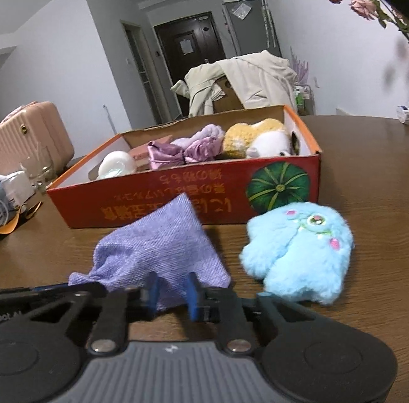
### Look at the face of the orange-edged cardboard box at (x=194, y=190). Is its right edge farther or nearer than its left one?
Nearer.

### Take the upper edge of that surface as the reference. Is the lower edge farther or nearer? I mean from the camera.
Farther.

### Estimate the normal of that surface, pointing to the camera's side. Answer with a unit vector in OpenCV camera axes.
x=-0.19, y=0.59, z=-0.79

